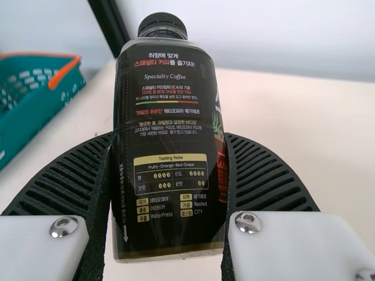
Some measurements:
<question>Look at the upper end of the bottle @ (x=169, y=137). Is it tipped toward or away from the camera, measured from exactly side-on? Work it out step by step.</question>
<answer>Ends: upper (x=163, y=13); lower (x=175, y=259)
Axis, lower to upper (right, down, forward): [-0.07, -0.96, 0.28]
Result: Away</answer>
